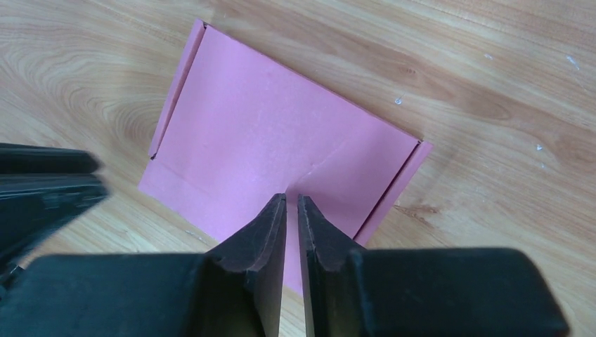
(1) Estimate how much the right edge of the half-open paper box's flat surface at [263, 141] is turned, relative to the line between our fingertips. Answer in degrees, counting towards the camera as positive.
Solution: 14
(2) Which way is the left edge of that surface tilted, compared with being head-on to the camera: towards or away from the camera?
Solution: away
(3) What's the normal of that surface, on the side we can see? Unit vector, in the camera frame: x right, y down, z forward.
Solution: x=-0.24, y=0.12, z=-0.96
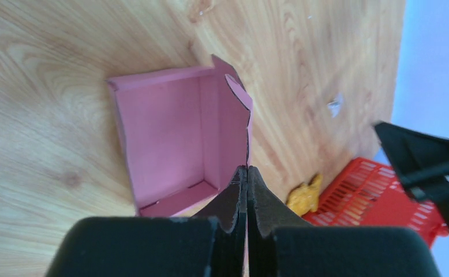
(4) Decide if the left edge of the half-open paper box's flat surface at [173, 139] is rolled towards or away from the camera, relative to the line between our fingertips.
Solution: towards
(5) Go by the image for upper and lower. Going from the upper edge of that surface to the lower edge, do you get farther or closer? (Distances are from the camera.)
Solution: farther
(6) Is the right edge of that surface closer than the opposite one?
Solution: no
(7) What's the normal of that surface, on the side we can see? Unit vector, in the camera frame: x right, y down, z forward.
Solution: x=0.55, y=0.39, z=-0.74
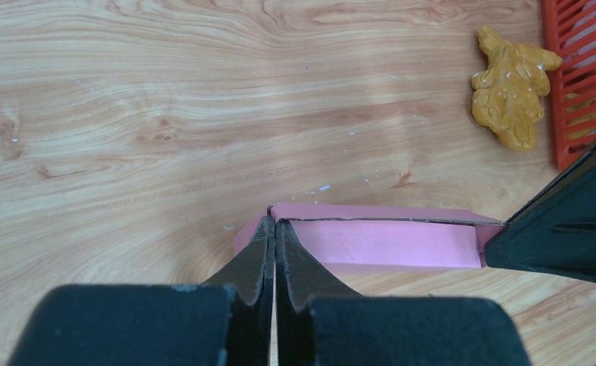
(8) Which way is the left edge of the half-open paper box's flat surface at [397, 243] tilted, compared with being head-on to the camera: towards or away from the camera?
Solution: towards
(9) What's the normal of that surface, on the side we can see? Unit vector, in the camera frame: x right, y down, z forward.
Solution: x=0.34, y=-0.10, z=-0.94
